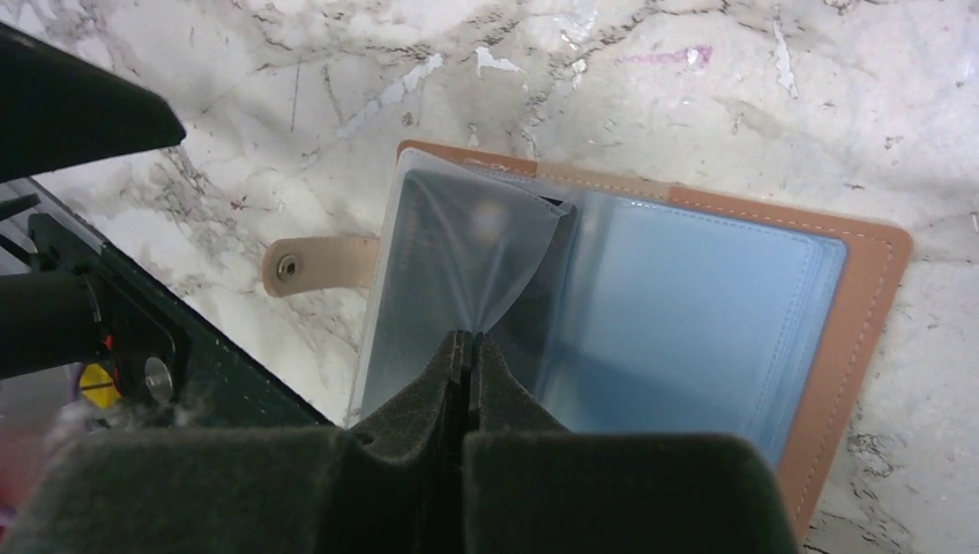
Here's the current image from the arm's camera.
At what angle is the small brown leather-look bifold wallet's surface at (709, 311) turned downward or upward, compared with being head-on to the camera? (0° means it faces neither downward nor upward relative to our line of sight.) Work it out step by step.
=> Normal (right, down, forward): [-0.46, 0.04, -0.89]
Result: Downward by 6°.
